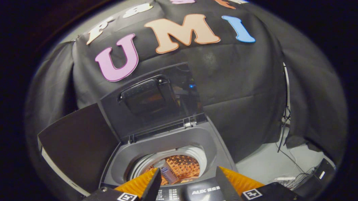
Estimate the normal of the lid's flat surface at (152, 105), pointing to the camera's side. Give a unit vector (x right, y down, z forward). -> x=-0.02, y=0.20, z=-0.98
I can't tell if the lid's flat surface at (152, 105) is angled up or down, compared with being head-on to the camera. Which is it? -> Down
